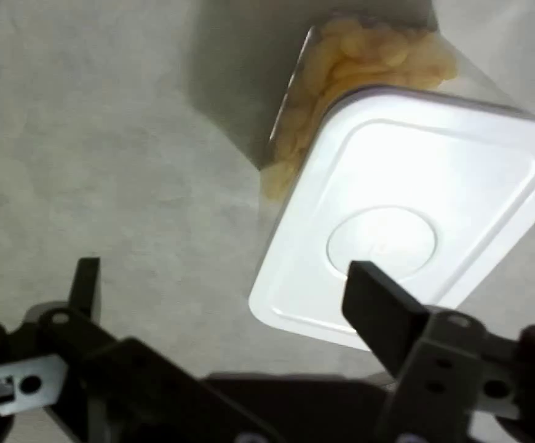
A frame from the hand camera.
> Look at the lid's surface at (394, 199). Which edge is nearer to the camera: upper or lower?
upper
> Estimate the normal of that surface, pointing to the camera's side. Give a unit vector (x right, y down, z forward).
x=0.03, y=0.60, z=-0.80
